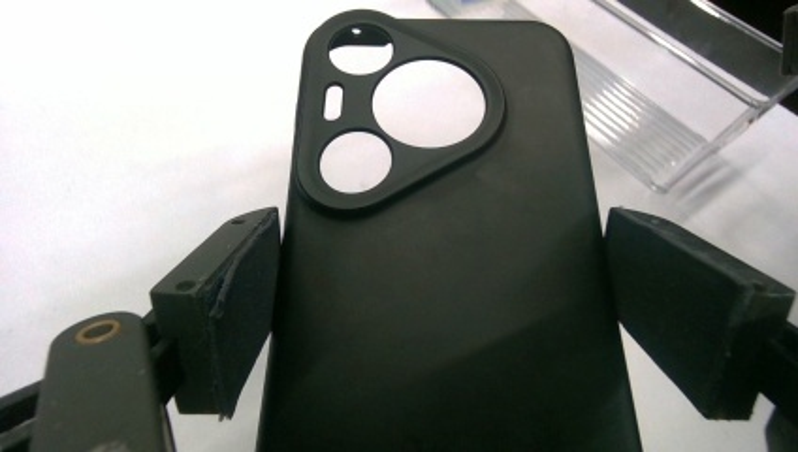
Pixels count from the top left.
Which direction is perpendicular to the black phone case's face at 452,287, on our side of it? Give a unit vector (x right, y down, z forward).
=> x=-0.03, y=-0.29, z=-0.96
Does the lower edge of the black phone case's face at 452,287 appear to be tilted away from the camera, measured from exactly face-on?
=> no
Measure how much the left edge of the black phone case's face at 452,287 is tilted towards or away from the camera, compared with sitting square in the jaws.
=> away from the camera by 2°
